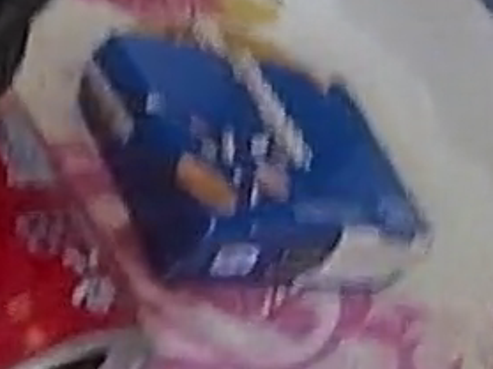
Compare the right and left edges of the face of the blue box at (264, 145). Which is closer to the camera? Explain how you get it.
Normal (right, down, forward): (0.59, -0.61, -0.53)
Result: The left edge.
